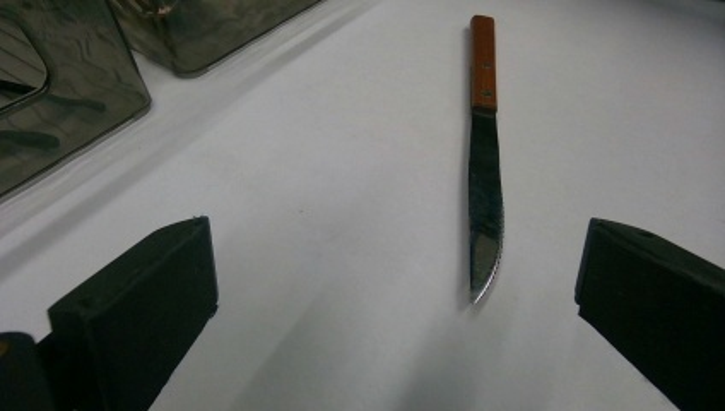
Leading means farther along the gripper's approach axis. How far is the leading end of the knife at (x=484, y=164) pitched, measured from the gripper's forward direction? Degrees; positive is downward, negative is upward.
-36

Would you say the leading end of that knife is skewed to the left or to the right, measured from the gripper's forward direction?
Right.

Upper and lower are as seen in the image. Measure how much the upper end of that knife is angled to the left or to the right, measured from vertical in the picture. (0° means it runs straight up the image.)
Left by 1°.

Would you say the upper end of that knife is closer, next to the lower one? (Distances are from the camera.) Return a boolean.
False

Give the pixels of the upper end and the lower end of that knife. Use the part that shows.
(x=480, y=15) and (x=486, y=304)

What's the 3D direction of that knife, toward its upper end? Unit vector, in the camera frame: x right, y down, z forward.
(0.18, -0.80, 0.57)

